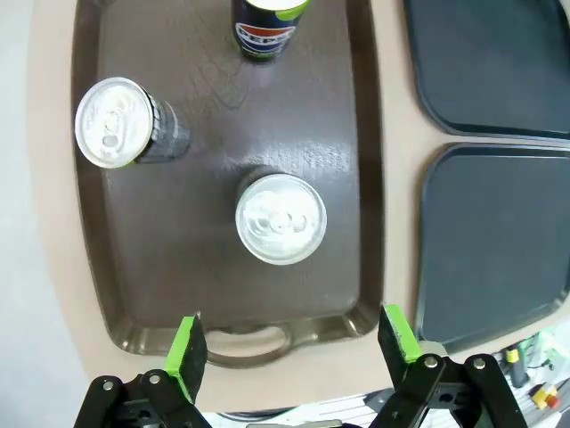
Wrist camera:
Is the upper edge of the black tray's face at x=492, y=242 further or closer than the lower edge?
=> Closer.
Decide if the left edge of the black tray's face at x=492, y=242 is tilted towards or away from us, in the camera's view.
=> Towards us.
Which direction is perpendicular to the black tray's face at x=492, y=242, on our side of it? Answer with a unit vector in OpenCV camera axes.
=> (0.12, 0.19, -0.98)
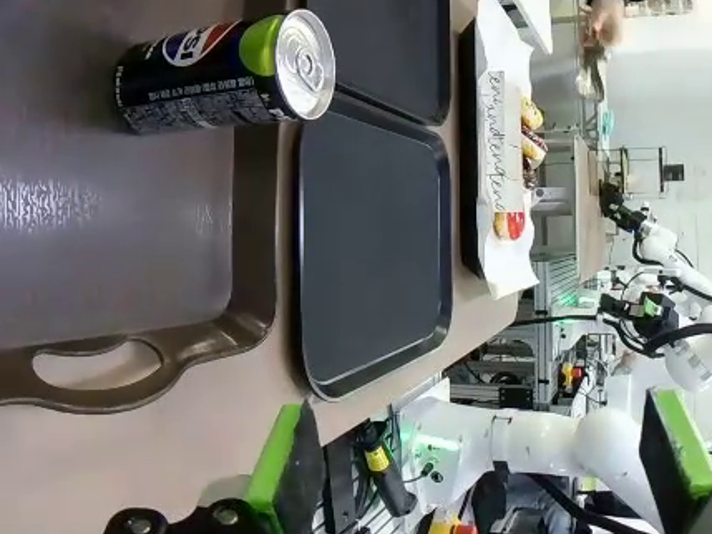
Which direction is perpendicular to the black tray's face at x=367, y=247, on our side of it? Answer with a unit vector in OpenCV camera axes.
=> (0.87, 0.01, -0.49)
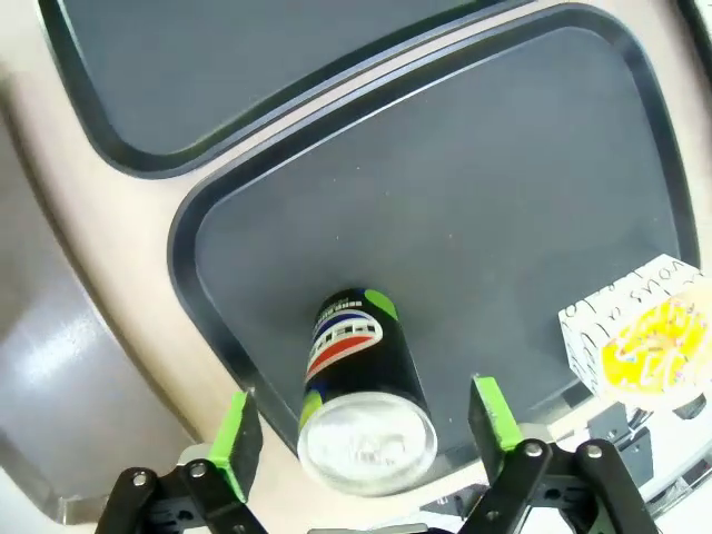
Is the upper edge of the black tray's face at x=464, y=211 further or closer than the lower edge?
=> Closer.
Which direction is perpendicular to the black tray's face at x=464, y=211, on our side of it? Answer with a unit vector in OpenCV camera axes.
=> (0.03, 0.29, -0.96)
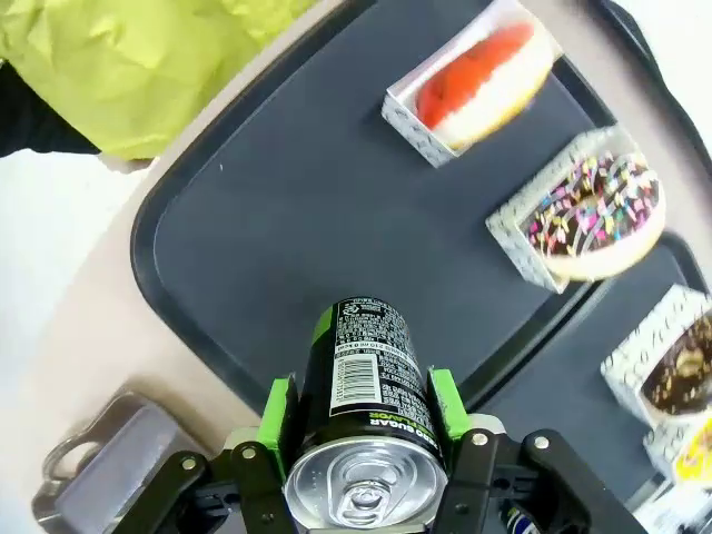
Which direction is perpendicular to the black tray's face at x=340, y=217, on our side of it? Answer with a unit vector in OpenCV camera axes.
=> (0.02, 0.14, -0.99)
